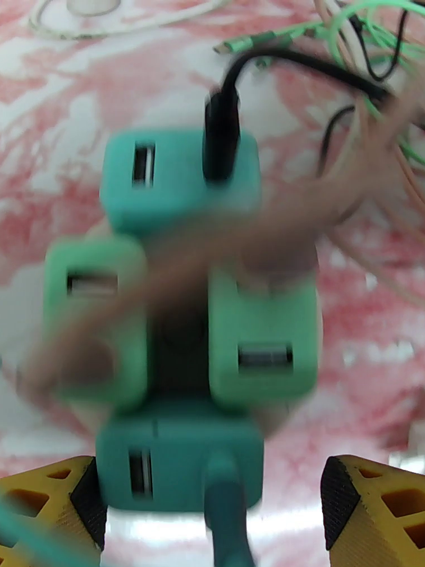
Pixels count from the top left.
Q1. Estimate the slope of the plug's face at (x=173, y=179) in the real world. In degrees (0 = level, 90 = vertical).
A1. 2°

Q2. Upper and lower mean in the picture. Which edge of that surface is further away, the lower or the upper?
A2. upper

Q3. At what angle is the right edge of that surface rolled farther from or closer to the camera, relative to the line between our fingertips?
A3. 1° closer

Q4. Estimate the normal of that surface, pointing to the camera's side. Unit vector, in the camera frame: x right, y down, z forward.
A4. (0.04, -0.19, -0.98)

